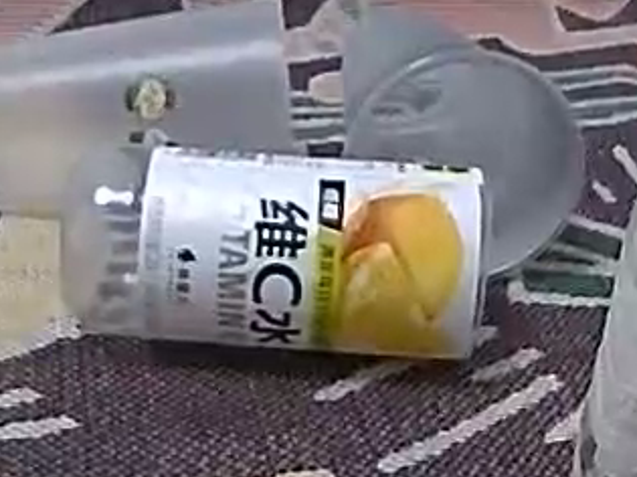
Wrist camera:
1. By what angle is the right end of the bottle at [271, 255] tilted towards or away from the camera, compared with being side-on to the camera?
3 deg towards the camera
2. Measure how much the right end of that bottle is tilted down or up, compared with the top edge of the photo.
4 deg down
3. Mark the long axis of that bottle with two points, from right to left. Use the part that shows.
[483, 269] and [59, 237]
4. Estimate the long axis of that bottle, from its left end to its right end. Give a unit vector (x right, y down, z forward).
x=1.00, y=0.07, z=-0.01
